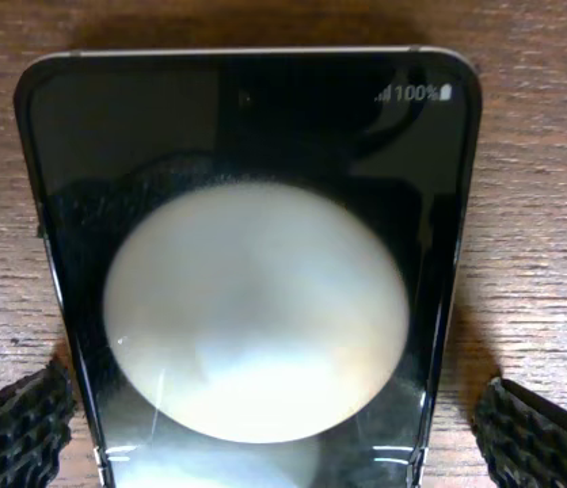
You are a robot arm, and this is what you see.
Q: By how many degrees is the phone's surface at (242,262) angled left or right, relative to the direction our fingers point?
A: 0°
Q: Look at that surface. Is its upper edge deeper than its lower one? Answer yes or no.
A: no
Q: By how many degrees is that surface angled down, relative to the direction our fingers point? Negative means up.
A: -6
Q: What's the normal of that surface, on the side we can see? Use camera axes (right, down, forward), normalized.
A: (0.00, 0.34, -0.94)
